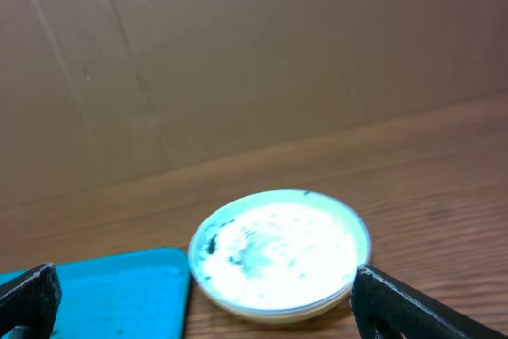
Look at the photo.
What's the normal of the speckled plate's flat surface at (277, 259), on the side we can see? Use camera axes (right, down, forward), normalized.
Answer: [-0.17, -0.86, -0.48]
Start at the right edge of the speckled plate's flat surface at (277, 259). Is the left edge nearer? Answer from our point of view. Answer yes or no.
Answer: no
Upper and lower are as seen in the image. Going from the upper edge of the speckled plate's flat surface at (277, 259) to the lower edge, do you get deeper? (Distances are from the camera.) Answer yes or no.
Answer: no
